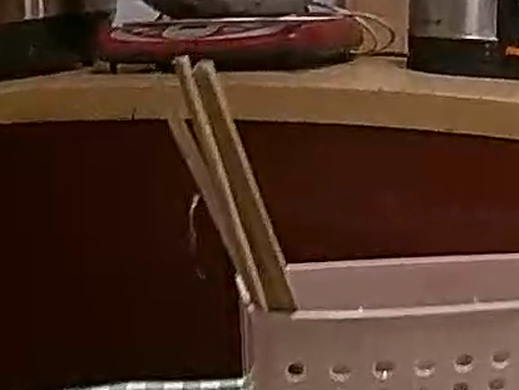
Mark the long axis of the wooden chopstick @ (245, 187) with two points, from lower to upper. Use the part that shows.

(286, 313) and (203, 61)

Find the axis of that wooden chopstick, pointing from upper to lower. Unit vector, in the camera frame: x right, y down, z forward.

(0.27, 0.85, 0.45)

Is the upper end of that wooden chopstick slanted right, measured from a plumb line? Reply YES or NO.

NO

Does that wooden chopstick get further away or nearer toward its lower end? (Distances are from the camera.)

further away

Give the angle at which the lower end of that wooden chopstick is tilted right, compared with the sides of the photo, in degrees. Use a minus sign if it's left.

18

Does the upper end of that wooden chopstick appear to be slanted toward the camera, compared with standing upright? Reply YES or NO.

YES

